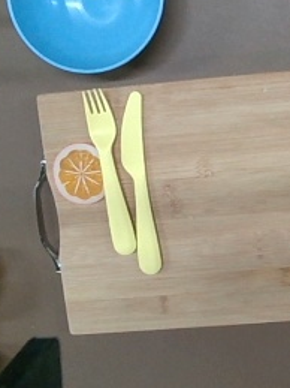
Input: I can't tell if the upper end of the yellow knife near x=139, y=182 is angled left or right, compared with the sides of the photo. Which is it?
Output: left
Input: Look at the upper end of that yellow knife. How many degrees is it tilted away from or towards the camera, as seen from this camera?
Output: towards by 9 degrees
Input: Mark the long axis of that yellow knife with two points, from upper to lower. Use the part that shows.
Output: x=125, y=92 and x=153, y=273
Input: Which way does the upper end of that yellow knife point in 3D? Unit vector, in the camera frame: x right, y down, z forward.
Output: (-0.15, -0.97, -0.18)
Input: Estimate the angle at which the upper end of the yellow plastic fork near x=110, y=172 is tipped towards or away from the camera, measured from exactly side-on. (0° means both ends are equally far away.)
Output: towards by 7 degrees
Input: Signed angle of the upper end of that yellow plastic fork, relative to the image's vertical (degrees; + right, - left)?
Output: -11
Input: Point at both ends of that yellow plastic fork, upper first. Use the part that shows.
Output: x=94, y=89 and x=125, y=255
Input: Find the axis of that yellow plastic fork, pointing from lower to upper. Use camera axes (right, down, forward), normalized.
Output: (-0.19, -0.97, -0.17)
